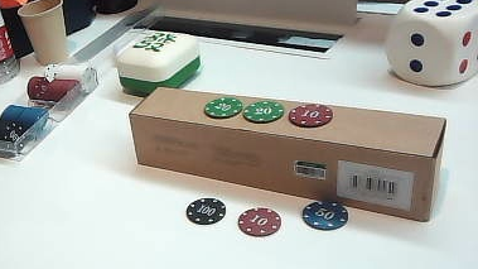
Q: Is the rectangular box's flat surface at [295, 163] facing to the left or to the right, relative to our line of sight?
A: To the left.
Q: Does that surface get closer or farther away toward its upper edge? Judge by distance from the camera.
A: Closer.
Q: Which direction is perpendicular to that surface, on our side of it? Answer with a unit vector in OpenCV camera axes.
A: x=-0.39, y=0.48, z=-0.79
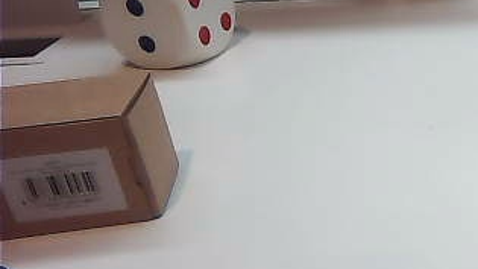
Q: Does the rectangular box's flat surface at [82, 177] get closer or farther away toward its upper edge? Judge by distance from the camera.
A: Closer.
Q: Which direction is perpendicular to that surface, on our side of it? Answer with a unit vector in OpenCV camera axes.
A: x=-0.13, y=0.42, z=-0.90
